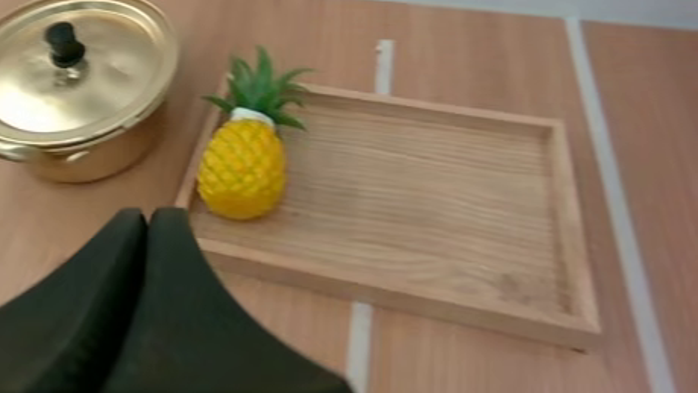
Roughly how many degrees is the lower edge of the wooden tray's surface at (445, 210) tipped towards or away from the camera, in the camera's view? towards by 35°
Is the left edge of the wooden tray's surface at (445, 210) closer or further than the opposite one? closer
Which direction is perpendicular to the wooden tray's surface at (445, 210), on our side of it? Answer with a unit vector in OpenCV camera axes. (0.10, -0.57, -0.82)
